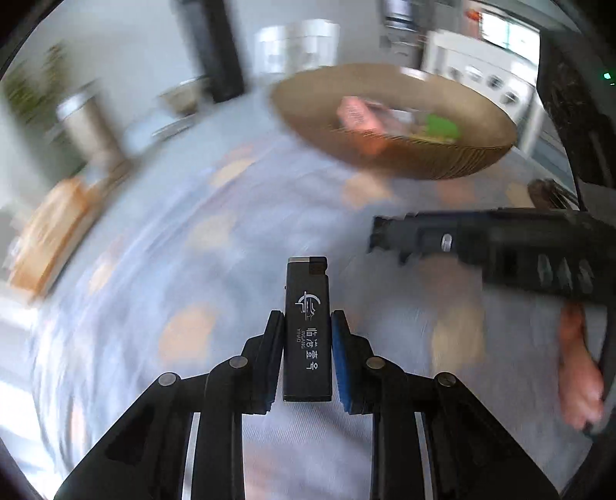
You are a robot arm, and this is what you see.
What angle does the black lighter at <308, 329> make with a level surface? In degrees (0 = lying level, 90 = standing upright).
5°

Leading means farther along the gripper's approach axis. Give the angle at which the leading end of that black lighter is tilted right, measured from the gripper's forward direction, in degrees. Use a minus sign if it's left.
1

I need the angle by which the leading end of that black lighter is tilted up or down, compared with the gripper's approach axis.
36° up

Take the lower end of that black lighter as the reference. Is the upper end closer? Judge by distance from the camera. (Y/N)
N

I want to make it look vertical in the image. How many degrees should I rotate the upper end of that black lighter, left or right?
0°

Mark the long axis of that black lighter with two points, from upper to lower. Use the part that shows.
<307, 256> and <308, 402>

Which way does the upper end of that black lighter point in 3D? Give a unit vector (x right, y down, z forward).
(0.00, -0.76, 0.65)

